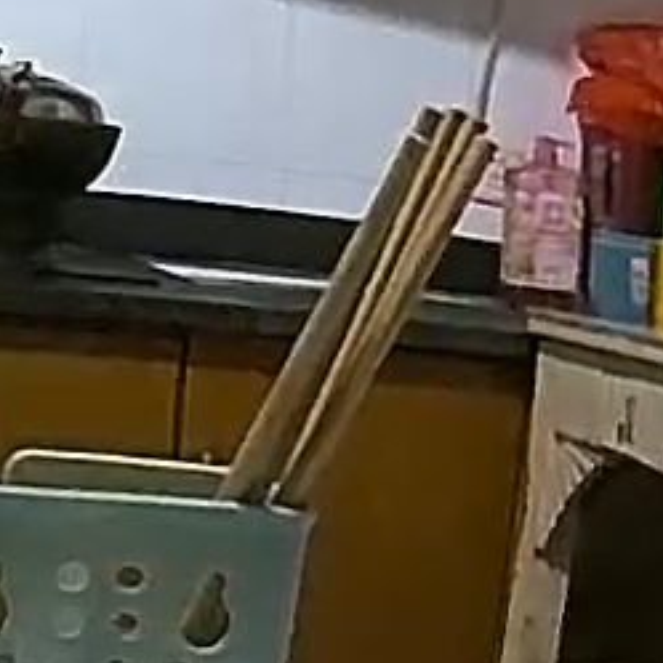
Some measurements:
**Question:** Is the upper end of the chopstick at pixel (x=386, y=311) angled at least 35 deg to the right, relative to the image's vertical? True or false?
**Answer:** False

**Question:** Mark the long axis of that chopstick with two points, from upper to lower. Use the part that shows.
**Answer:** (x=476, y=117) and (x=291, y=504)

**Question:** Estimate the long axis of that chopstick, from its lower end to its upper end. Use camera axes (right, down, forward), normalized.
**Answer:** [0.45, -0.89, -0.01]

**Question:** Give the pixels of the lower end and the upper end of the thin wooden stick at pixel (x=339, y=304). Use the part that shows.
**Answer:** (x=238, y=502) and (x=434, y=105)

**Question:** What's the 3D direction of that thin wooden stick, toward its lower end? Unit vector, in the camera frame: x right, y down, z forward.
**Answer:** [-0.46, 0.88, -0.05]

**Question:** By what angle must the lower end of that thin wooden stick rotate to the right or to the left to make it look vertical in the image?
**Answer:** Turn it right by 26 deg

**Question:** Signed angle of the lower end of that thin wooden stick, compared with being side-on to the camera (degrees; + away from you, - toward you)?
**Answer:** -4

